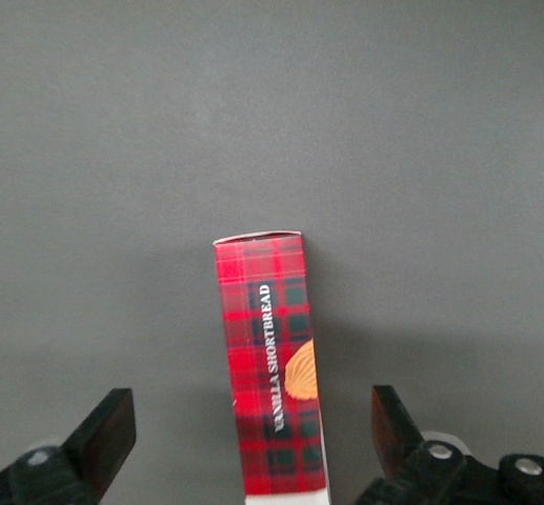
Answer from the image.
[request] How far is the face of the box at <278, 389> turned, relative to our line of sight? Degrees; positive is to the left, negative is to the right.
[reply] 2
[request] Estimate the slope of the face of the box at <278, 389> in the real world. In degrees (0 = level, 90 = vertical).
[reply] 0 deg
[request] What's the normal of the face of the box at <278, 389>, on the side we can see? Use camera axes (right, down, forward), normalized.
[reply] x=-0.04, y=0.04, z=-1.00
